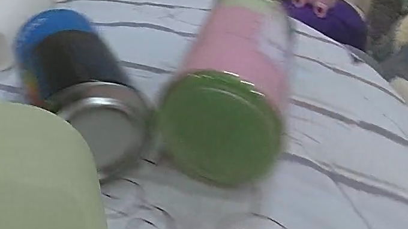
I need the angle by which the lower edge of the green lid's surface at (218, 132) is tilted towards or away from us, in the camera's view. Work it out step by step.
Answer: Normal (right, down, forward): (-0.28, 0.52, -0.81)
Result: Away from us by 35 deg.
